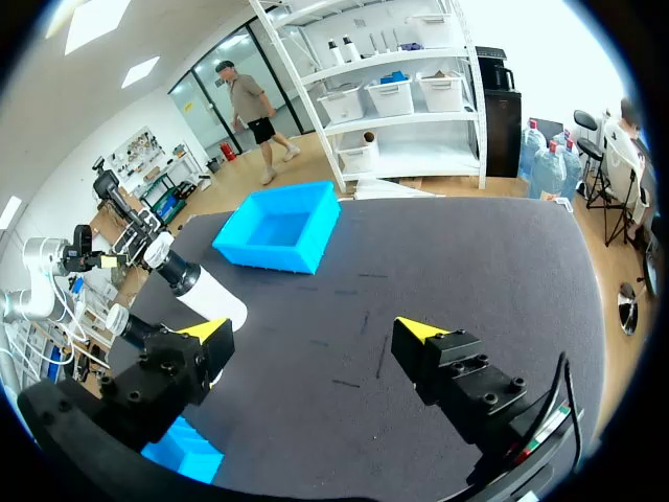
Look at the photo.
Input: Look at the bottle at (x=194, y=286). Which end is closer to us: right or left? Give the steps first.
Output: Ends: left (x=147, y=248); right (x=245, y=320)
Axis, right to left (right, down, forward): x=-0.42, y=-0.60, z=-0.68
Result: The left end
